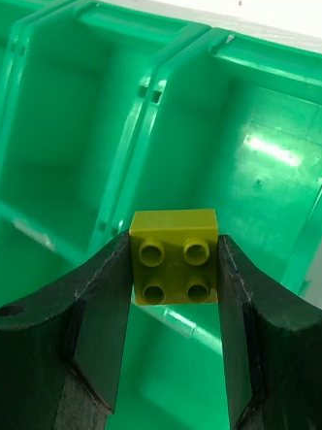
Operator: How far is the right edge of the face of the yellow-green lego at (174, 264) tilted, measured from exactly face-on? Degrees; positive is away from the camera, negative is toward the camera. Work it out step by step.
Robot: Normal (right, down, forward): (-0.08, 0.33, -0.94)
Result: -3
